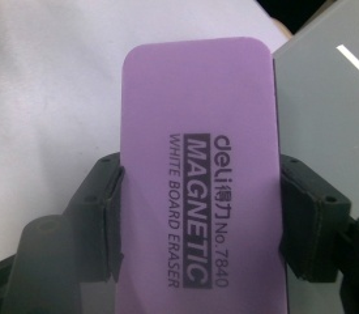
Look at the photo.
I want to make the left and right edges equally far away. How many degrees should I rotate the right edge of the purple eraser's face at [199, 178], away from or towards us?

Turn it 3° away from us

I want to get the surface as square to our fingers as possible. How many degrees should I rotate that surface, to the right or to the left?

Turn it 10° right

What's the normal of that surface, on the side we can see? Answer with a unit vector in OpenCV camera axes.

[-0.12, -0.15, -0.98]

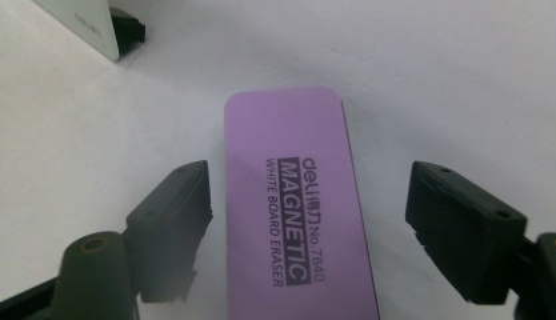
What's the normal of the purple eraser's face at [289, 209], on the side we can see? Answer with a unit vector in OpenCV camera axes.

[-0.03, -0.33, -0.94]

